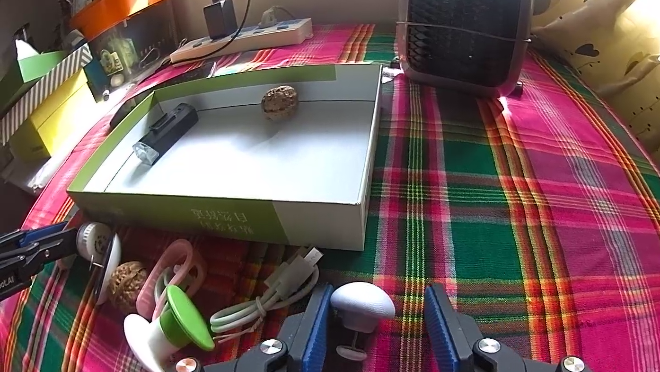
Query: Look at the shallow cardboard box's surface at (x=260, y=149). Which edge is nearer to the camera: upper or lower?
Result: The lower edge.
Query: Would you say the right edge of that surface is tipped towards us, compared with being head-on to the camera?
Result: Yes.
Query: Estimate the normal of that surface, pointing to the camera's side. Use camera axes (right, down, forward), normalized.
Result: [-0.13, -0.68, -0.72]
